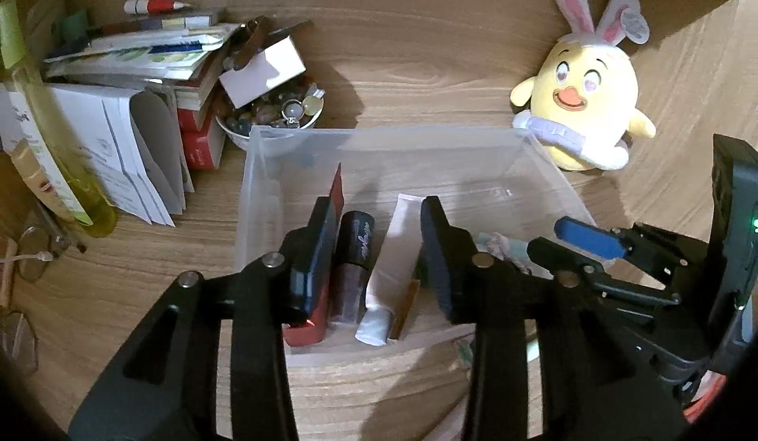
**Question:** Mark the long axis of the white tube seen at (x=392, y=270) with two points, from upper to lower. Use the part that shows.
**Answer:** (x=413, y=195) and (x=369, y=344)

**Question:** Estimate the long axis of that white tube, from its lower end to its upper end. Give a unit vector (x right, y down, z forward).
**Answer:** [0.26, -0.69, 0.68]

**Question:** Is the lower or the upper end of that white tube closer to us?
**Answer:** lower

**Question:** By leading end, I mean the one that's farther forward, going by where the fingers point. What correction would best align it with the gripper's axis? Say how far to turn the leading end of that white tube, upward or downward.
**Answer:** turn it 13 deg down

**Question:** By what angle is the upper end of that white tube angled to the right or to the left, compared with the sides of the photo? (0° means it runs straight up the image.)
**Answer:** 17 deg right

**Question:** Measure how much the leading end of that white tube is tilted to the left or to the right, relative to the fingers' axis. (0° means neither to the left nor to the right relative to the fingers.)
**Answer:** 16 deg right

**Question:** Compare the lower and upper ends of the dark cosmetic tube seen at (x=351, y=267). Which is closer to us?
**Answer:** lower

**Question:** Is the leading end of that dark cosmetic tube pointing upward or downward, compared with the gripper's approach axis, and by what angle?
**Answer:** 32 deg up

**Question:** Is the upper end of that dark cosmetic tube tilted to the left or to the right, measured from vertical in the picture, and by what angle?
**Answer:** 9 deg right

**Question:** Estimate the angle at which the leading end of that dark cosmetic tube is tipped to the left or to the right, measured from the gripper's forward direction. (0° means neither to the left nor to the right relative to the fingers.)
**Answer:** 7 deg right

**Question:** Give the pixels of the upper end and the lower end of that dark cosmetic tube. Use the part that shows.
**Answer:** (x=360, y=211) and (x=342, y=324)

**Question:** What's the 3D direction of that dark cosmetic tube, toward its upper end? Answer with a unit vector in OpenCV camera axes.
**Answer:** [0.10, -0.90, 0.42]

